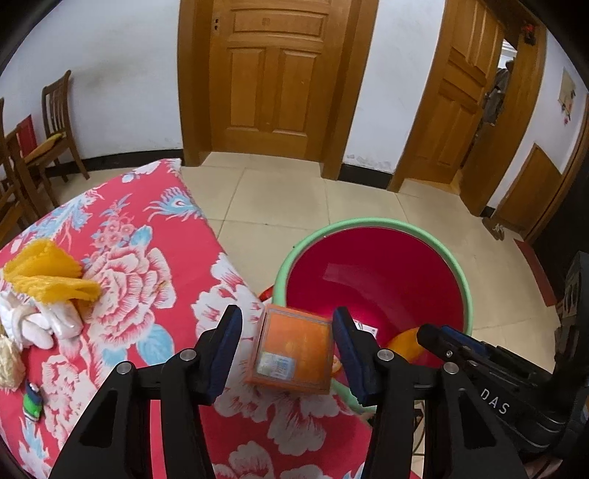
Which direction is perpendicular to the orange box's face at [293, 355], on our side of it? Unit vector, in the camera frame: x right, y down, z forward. x=0.23, y=-0.57, z=-0.79
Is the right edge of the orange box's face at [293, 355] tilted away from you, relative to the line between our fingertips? Yes.
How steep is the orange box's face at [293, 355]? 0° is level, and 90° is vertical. 10°.
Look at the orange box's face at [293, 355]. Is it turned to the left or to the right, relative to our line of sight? To the right.
